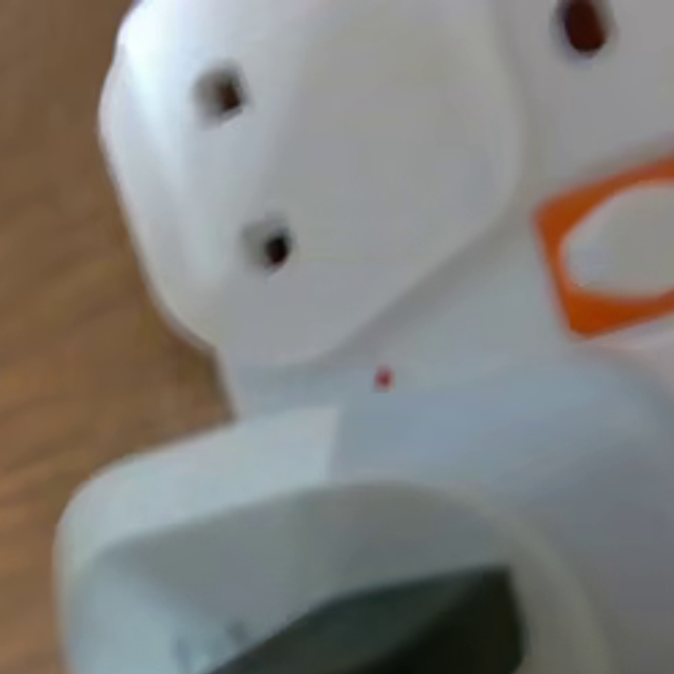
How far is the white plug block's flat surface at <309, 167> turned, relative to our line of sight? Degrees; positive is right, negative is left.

-23

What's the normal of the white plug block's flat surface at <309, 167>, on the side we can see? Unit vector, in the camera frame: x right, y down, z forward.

[-0.35, 0.03, -0.93]

